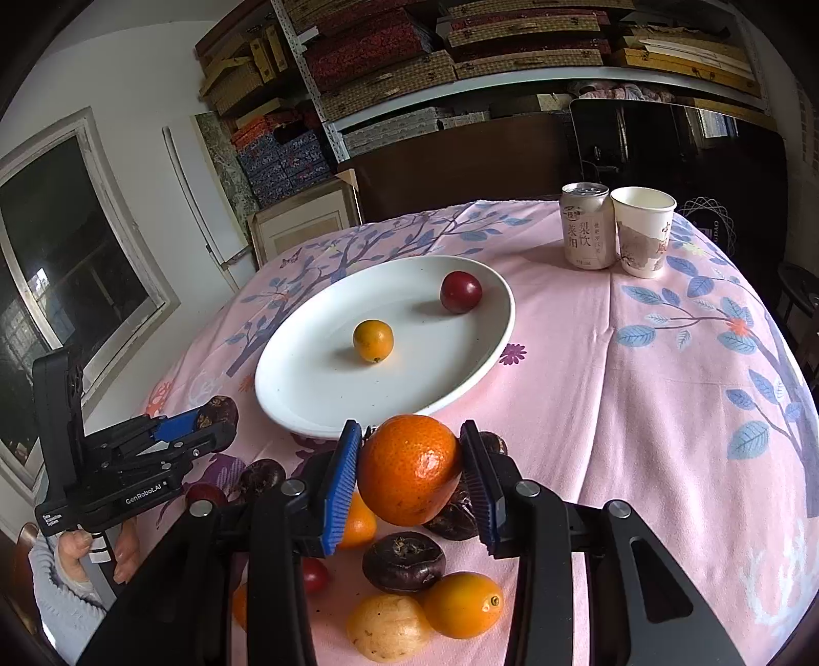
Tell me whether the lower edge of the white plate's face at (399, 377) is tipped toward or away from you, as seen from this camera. toward
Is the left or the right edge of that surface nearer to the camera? right
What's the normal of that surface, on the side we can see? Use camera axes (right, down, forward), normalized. x=-0.29, y=-0.75, z=-0.59
